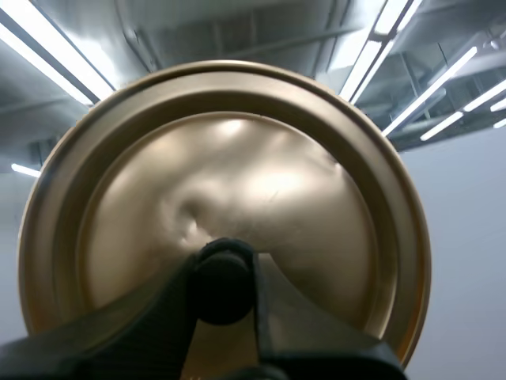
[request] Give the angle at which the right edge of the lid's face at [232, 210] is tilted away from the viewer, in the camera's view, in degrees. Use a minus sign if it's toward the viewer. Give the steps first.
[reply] Normal (right, down, forward): [-0.01, -0.05, -1.00]
Result: -5
